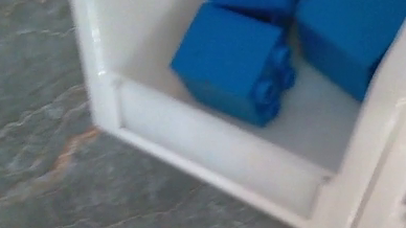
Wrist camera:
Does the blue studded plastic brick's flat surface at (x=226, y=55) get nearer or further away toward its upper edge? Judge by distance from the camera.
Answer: further away
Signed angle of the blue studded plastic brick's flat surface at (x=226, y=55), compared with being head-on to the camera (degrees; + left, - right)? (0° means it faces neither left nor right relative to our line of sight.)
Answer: 21
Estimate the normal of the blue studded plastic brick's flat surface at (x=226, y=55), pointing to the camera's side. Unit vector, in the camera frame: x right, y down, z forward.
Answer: [-0.37, -0.35, -0.86]
